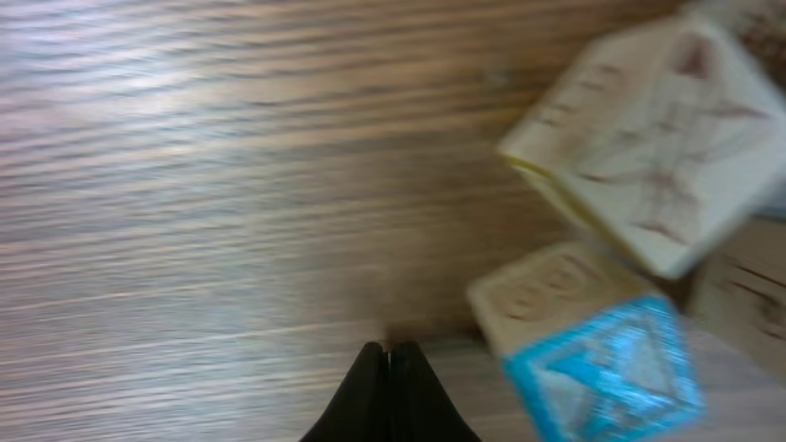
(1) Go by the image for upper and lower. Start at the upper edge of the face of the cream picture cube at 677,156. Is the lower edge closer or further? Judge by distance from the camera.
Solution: further
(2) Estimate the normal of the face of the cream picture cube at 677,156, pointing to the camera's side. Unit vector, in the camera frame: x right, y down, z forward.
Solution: x=0.00, y=0.27, z=-0.96
